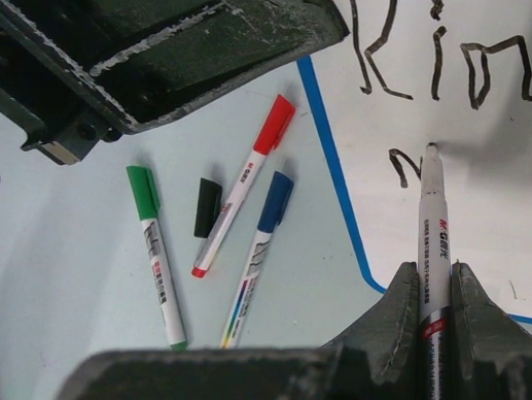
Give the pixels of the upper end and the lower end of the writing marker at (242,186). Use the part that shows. (289,100) and (194,276)
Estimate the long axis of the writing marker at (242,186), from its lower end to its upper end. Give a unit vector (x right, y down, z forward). (0.45, -0.87, -0.21)
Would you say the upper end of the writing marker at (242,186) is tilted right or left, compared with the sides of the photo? right
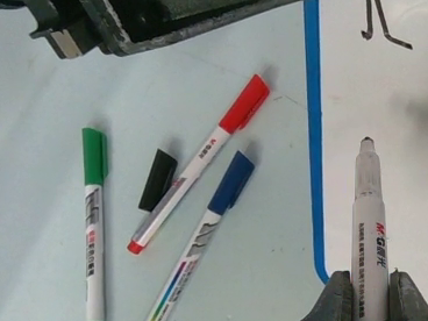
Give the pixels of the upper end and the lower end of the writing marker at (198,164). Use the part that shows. (264,81) and (129,251)
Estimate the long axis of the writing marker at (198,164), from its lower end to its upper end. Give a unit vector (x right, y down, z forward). (0.61, -0.79, -0.07)
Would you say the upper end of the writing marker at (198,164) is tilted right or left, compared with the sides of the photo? right
